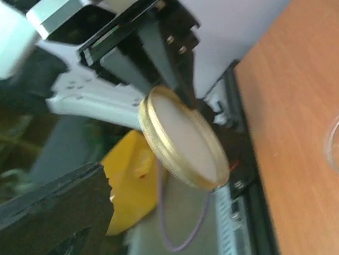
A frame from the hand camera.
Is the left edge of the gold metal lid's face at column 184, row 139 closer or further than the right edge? Closer
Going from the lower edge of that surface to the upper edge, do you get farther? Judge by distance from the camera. Yes
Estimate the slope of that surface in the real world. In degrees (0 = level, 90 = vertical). 75 deg
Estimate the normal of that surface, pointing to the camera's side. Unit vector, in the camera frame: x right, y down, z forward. [0.72, -0.59, -0.38]
